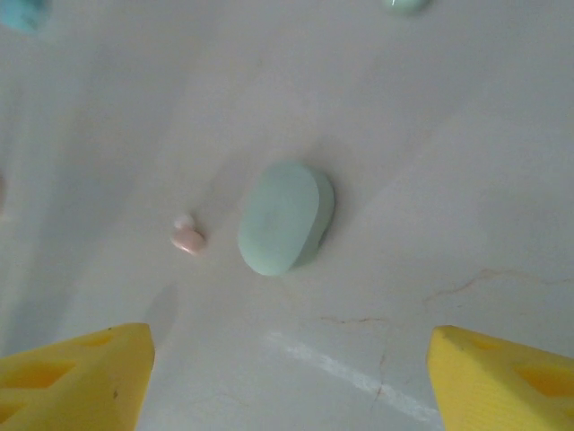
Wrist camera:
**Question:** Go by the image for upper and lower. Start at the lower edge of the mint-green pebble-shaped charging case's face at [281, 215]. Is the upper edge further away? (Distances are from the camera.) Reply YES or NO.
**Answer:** YES

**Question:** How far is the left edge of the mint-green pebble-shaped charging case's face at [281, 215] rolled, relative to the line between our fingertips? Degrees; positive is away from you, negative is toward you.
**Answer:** 33

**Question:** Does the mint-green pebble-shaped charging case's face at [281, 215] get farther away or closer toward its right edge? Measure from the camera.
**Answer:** Closer

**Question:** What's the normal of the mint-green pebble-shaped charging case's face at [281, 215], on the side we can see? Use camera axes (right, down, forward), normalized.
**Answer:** x=-0.55, y=-0.14, z=-0.82

